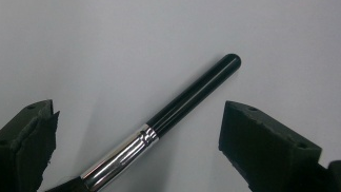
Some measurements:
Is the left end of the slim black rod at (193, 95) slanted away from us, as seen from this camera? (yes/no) no
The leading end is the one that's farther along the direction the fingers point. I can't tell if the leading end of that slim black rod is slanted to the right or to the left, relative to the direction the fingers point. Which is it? to the right
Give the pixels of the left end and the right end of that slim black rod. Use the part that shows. (153, 130) and (238, 56)
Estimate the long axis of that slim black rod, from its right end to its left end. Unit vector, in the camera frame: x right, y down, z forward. x=-0.71, y=0.61, z=-0.36
